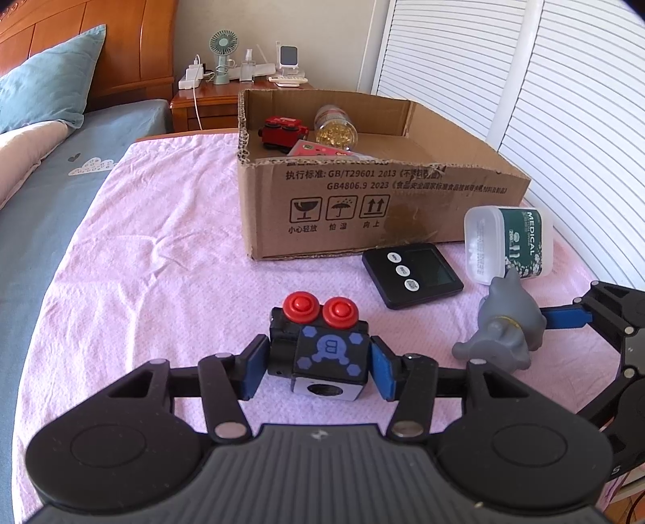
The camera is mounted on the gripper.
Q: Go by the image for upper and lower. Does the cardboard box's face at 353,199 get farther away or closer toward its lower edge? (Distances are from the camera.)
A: Farther away.
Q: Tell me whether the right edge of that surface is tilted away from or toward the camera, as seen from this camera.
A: Away.
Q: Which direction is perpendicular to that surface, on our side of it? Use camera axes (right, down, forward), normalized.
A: [0.26, 0.69, -0.68]
